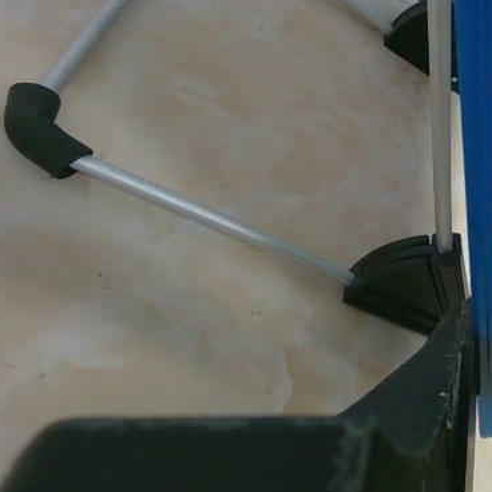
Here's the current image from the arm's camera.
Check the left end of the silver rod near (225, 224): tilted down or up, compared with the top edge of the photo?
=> Up.
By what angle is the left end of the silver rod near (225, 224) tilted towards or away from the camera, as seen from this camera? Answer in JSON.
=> {"direction": "towards", "degrees": 7}
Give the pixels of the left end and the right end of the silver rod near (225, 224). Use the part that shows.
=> (74, 159) and (352, 278)
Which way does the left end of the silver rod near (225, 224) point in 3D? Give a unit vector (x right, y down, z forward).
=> x=-0.90, y=-0.40, z=-0.16
